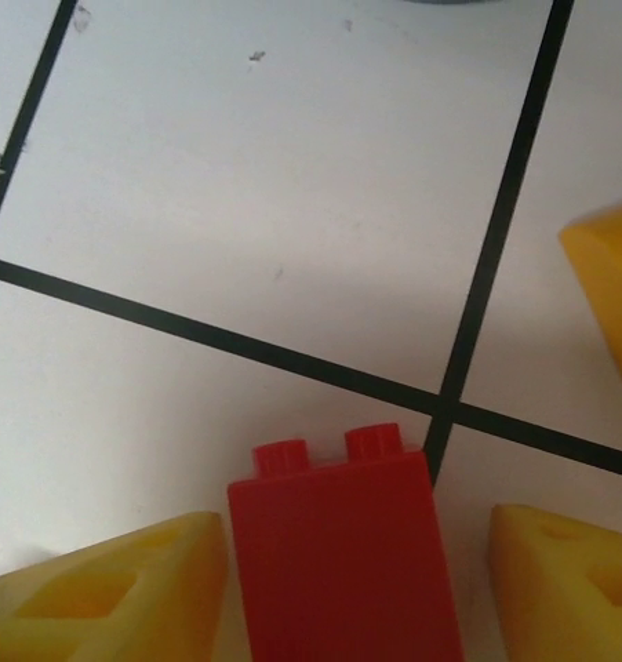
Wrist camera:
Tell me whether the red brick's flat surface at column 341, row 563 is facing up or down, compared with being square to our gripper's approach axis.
up
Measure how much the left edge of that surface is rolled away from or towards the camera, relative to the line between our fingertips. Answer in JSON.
{"direction": "away", "degrees": 3}
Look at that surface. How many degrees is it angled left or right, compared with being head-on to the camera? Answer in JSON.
{"direction": "left", "degrees": 5}
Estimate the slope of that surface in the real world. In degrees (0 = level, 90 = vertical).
3°
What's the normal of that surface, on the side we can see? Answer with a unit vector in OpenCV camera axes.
x=-0.13, y=-0.16, z=-0.98
